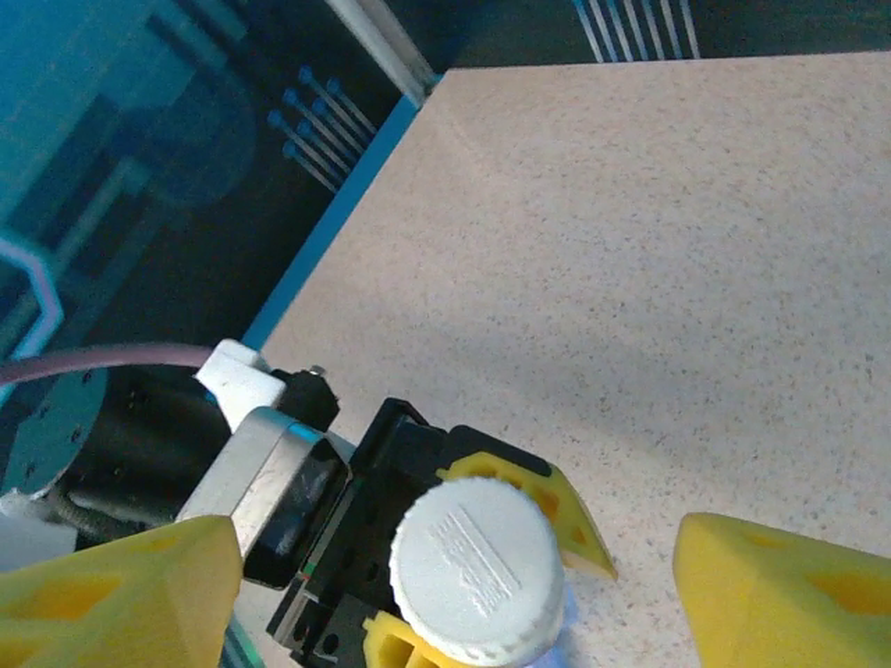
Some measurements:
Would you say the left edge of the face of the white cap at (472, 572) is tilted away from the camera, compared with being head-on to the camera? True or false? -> true
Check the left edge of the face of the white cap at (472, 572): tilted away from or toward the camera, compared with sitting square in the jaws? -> away
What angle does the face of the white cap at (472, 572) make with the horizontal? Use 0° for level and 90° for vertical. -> 22°
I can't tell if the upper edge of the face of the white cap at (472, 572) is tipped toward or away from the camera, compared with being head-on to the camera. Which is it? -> away
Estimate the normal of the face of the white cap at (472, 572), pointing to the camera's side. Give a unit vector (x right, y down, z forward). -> x=-0.20, y=-0.54, z=-0.82
